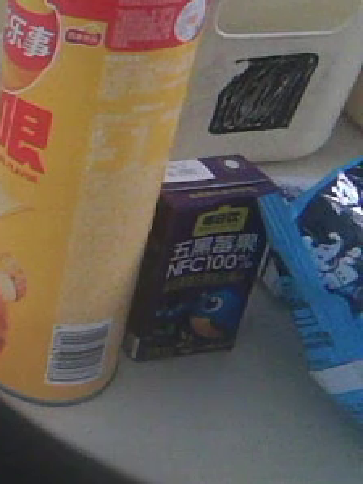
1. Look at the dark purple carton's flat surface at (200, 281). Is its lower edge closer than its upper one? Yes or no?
No.
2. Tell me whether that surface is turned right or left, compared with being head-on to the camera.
Right.
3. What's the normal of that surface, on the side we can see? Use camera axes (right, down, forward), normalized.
(0.47, 0.63, -0.61)
